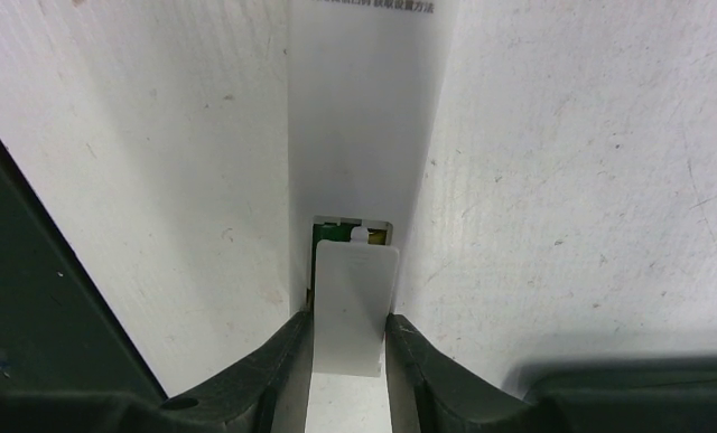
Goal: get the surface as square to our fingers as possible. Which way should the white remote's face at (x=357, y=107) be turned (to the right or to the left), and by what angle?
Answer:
0 deg
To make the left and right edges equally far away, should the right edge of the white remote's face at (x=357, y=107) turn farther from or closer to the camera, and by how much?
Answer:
0 deg
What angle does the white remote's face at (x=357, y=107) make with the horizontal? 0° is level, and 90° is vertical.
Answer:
0 deg
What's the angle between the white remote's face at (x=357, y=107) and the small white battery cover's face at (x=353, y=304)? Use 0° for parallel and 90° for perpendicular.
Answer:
4 deg
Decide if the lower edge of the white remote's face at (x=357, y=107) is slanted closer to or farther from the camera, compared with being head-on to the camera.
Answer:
Farther
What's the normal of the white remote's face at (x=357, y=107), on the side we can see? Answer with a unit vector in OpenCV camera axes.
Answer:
x=0.00, y=0.57, z=-0.82
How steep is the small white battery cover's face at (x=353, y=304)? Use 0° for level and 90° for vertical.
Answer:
4 deg
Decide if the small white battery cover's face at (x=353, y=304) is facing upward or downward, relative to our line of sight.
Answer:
Down
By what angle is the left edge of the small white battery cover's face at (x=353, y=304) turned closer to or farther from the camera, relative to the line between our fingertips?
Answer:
0 deg
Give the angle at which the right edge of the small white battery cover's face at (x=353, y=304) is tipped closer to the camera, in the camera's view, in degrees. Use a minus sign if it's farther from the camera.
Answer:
0
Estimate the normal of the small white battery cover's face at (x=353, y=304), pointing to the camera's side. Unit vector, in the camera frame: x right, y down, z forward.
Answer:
x=0.01, y=0.50, z=-0.87
